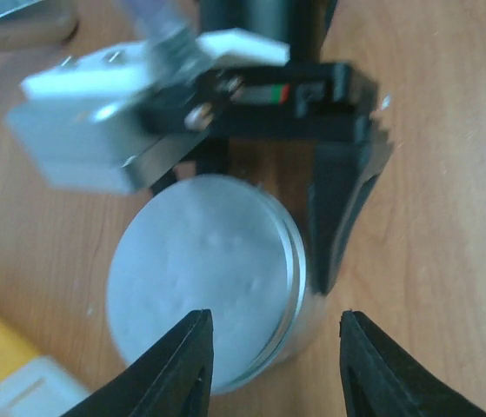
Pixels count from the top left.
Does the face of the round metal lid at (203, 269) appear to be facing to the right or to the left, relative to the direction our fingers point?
Left.
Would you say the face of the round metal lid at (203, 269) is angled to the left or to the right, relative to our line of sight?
Left.
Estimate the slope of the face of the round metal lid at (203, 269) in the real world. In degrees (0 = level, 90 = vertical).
3 deg.
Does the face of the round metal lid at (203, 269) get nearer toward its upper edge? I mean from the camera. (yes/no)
No.
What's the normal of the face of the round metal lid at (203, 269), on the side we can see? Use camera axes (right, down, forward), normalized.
(-0.42, -0.28, -0.86)
